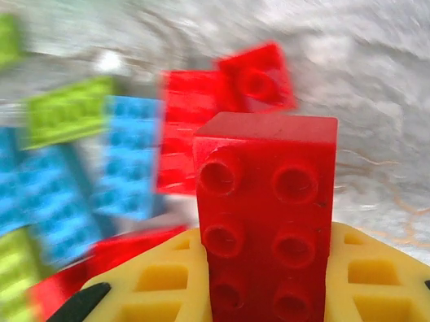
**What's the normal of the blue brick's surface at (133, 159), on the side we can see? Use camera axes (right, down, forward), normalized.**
x=-0.39, y=0.05, z=-0.92

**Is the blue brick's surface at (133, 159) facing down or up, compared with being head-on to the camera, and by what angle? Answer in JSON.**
{"direction": "down", "degrees": 3}

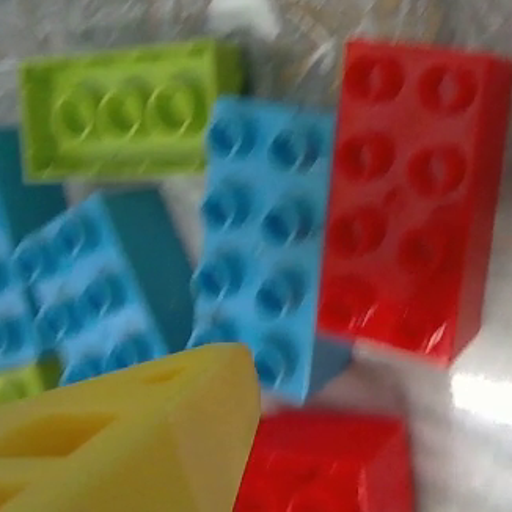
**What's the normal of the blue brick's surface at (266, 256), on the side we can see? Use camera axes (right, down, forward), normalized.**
x=-0.62, y=0.22, z=-0.75

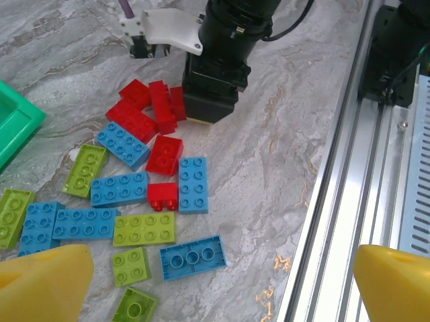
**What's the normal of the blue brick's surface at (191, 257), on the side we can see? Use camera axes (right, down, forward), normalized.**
x=-0.04, y=-0.49, z=-0.87

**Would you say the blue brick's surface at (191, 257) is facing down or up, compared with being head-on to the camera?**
up

